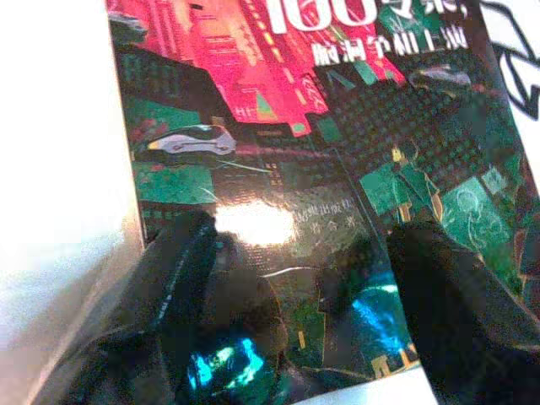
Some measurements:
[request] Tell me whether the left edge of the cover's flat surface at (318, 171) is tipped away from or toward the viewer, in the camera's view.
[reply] Toward
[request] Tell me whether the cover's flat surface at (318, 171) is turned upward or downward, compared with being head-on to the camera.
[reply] Up
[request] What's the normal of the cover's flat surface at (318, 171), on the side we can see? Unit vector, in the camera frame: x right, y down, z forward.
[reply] (0.23, -0.16, -0.96)
